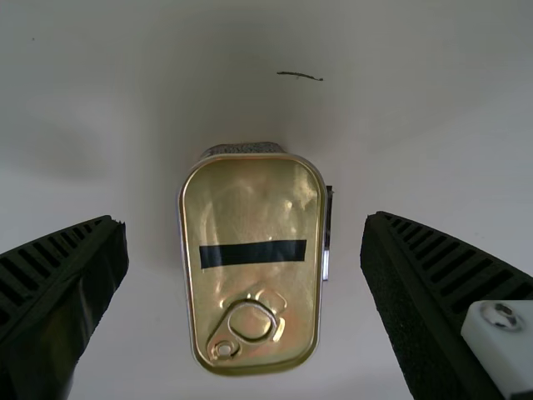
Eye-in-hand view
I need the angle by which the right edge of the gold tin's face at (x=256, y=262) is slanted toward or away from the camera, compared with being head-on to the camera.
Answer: away by 7 degrees
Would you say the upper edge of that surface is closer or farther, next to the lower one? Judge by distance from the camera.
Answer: closer
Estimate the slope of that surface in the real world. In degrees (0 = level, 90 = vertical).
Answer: 1 degree
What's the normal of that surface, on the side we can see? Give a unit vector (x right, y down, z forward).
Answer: x=0.14, y=0.28, z=-0.95
